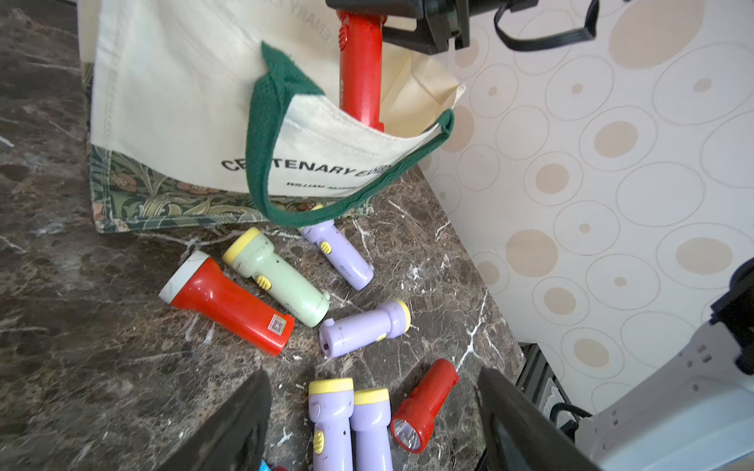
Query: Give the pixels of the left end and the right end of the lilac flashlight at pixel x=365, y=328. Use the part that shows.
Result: x=320, y=345 and x=409, y=311
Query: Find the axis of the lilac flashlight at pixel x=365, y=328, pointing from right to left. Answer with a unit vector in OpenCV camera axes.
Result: x=-0.77, y=0.07, z=-0.64
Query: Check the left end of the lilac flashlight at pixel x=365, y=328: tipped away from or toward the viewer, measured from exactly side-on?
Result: Toward the viewer
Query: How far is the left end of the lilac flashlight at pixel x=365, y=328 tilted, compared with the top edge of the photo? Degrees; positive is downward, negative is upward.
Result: 20
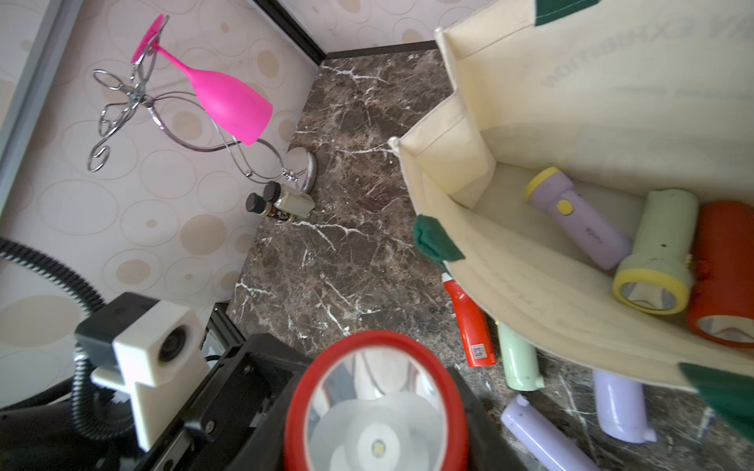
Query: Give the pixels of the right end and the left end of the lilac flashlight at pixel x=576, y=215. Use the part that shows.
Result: x=624, y=261 and x=535, y=176
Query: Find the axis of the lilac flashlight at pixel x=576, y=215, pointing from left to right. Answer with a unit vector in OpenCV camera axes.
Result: x=0.45, y=0.75, z=-0.48
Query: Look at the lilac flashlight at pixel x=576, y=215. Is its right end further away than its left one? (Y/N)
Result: N
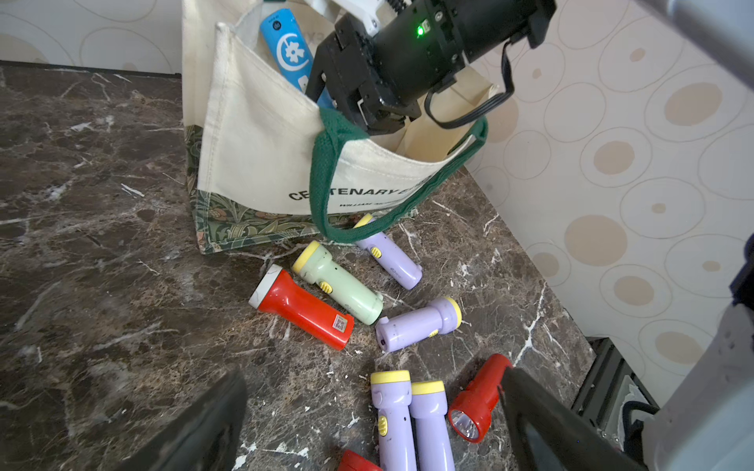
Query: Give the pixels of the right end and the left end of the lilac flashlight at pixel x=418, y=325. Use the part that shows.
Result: x=460, y=309 and x=377, y=341
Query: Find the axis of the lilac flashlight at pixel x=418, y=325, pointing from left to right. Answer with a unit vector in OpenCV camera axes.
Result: x=0.87, y=-0.14, z=0.48
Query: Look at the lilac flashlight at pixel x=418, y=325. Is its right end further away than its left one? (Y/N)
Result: Y
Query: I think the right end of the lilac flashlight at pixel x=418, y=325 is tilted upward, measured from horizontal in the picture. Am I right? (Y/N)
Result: Y
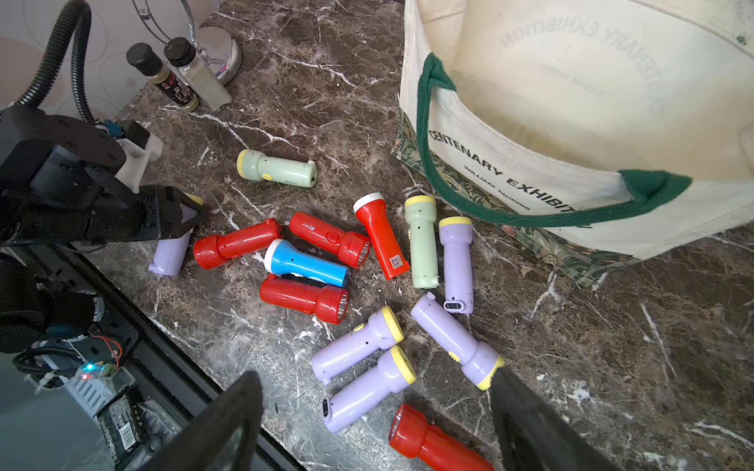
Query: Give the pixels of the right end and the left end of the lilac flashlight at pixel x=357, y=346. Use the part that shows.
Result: x=398, y=321 and x=314, y=373
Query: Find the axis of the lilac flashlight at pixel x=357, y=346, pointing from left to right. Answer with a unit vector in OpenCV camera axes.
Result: x=0.87, y=-0.50, z=-0.01
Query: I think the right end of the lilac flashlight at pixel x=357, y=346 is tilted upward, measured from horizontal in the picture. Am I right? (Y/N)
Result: Y
